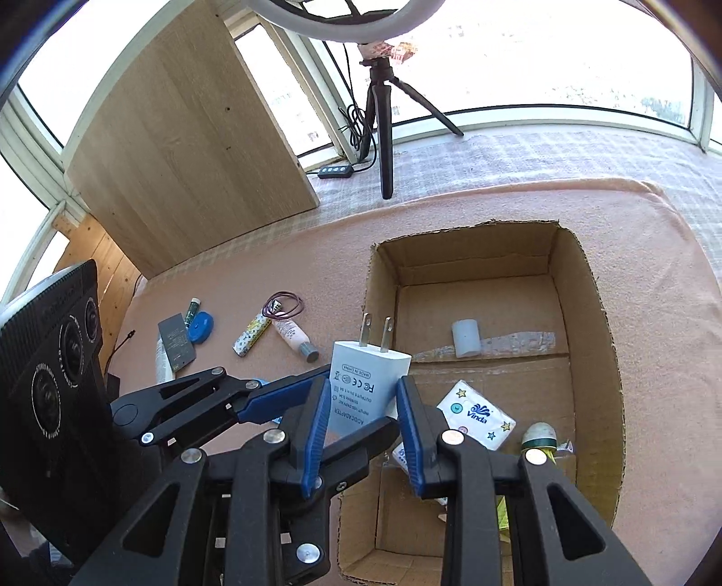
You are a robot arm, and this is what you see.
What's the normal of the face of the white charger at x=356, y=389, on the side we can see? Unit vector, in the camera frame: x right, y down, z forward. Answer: x=-0.54, y=-0.14, z=-0.83
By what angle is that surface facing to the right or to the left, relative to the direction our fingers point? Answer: left by 34°
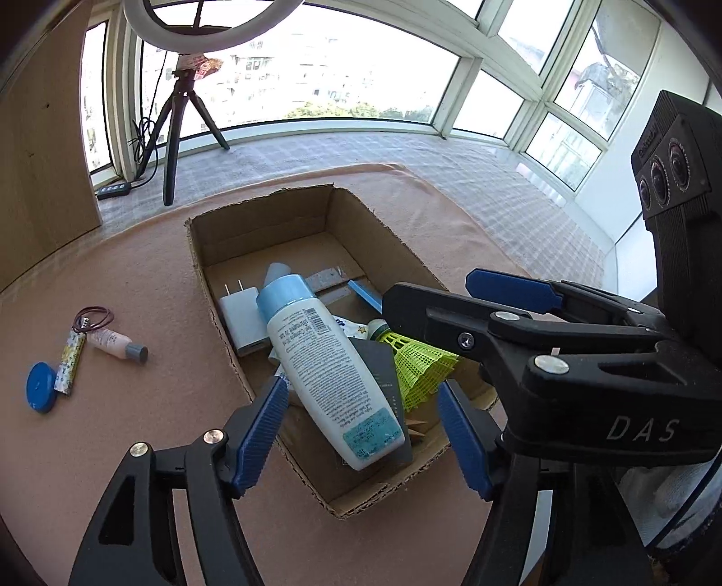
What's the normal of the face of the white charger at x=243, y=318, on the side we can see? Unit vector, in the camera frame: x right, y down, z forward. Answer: x=0.34, y=-0.50, z=-0.80
